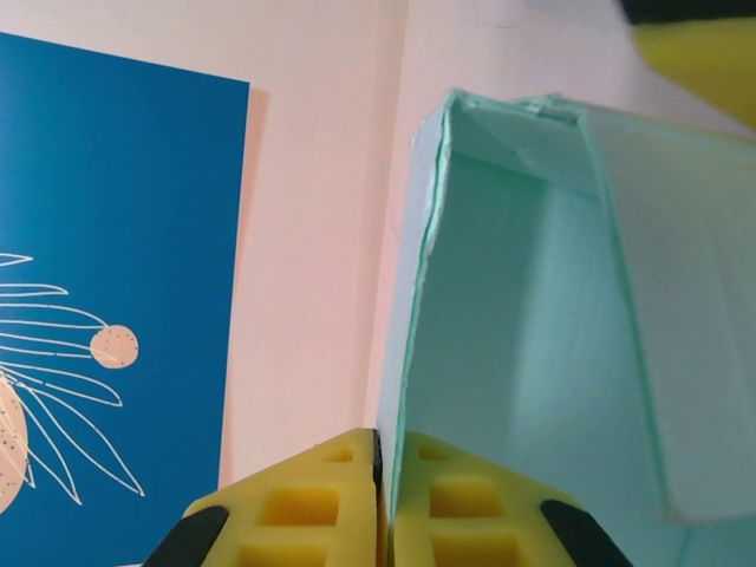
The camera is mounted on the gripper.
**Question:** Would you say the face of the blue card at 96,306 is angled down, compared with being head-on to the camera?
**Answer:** yes

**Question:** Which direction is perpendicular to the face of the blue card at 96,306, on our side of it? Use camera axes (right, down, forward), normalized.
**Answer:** x=0.29, y=0.10, z=-0.95

